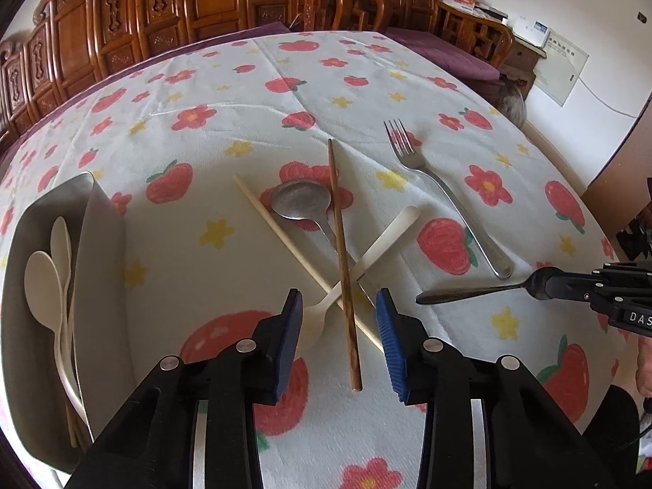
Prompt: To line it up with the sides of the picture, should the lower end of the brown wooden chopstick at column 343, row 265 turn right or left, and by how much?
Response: Turn it 6° left

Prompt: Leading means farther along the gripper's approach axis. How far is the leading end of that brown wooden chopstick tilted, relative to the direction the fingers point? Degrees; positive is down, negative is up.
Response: -41

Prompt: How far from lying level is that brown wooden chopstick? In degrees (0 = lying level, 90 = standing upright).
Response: 1°

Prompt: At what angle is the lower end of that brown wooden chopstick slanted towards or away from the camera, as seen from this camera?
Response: 34° towards the camera

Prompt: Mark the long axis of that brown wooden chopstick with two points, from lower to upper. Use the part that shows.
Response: column 357, row 391 and column 329, row 139

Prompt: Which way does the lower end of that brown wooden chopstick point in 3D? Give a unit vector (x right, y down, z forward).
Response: x=0.07, y=0.86, z=-0.51

